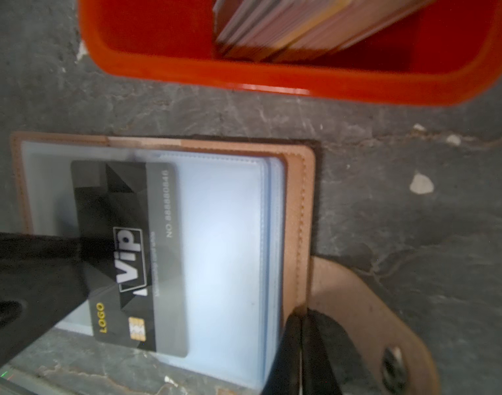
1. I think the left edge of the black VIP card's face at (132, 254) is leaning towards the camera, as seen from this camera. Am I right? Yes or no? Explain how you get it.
Normal (right, down, forward): x=-0.38, y=0.16, z=-0.91
Result: No
